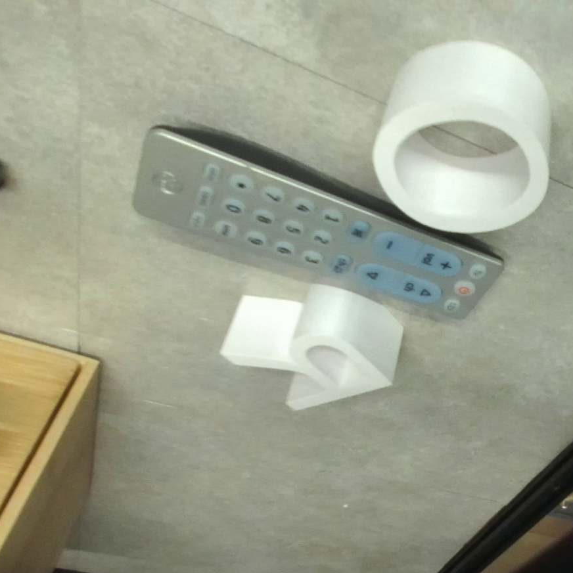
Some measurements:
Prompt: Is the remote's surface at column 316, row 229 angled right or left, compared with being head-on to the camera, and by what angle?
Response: 12 degrees left

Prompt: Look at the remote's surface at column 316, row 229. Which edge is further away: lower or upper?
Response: the lower edge

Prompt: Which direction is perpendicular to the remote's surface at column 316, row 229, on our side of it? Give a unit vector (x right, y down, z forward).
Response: (-0.17, 0.72, -0.67)

